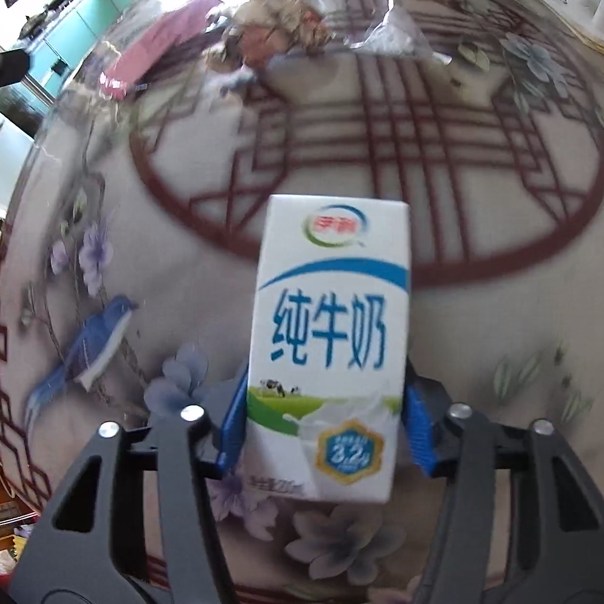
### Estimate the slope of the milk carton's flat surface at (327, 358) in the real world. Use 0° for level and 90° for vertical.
4 degrees

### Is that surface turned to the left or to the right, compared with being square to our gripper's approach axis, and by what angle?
left by 2 degrees

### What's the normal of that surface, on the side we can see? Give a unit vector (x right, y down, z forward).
(-0.11, -0.14, -0.98)

